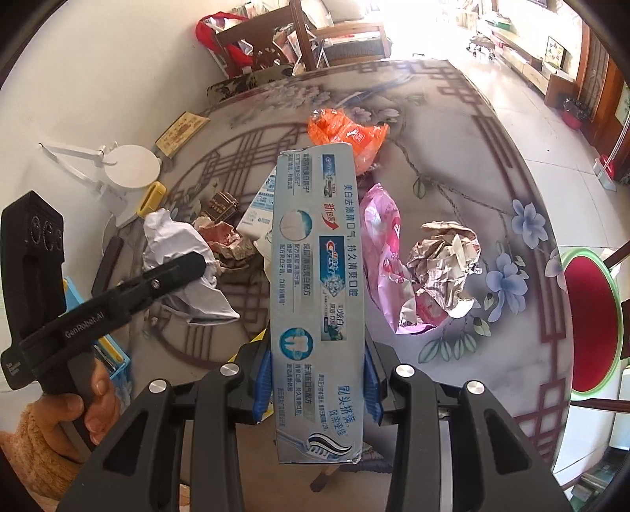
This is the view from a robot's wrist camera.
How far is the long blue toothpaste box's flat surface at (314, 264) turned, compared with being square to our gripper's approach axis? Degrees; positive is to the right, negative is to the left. -3
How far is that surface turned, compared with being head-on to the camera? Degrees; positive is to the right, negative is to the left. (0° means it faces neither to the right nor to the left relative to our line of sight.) -3
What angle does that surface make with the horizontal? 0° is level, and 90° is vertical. 20 deg
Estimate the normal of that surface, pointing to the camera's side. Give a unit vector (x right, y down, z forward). [-0.04, -0.20, -0.98]
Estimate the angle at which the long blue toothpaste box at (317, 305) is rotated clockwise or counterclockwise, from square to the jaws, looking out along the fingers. 1 deg CCW
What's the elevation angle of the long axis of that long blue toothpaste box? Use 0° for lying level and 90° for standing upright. 14 deg
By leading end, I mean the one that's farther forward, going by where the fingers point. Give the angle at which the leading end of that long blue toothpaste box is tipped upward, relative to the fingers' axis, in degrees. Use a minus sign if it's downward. 67
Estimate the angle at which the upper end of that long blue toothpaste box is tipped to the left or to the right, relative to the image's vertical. 1 deg left
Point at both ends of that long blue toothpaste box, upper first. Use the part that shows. (315, 143) and (319, 465)
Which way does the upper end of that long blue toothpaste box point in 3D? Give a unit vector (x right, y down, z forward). [-0.01, -0.98, 0.18]
